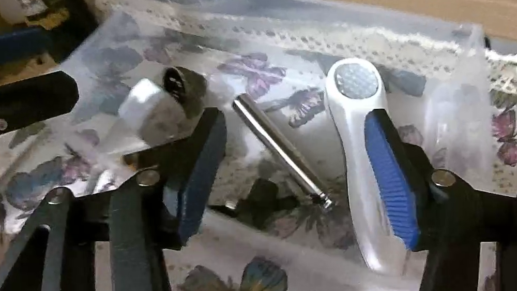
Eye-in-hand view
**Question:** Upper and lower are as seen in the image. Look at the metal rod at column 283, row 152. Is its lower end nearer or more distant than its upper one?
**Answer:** Nearer

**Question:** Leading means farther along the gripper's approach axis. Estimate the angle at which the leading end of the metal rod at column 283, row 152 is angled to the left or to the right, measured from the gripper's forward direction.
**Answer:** 41° left

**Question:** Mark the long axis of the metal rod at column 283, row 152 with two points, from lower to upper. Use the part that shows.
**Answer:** column 331, row 206 and column 237, row 96

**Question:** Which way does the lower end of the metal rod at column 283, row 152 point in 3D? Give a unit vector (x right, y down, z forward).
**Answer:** [0.55, 0.71, -0.43]

